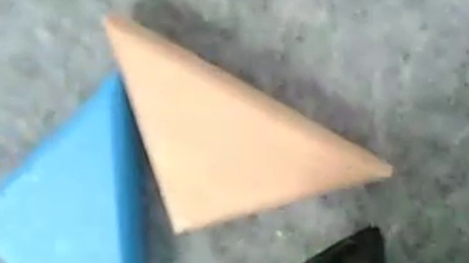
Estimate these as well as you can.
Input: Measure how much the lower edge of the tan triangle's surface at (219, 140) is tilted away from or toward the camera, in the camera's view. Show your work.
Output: Normal (right, down, forward): (-0.19, 0.18, -0.97)
Result: 11 degrees away.
